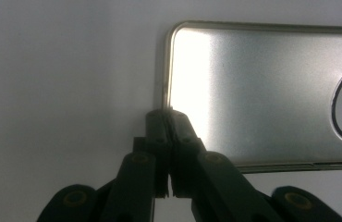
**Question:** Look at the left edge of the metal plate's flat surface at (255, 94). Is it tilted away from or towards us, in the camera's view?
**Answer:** towards us

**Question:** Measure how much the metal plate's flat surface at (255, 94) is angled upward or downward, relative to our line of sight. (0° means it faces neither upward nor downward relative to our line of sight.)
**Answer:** downward by 13°

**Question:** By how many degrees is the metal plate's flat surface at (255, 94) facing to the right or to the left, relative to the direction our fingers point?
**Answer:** to the right by 6°

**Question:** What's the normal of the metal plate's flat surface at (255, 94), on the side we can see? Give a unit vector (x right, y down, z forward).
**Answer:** x=0.22, y=0.25, z=-0.94

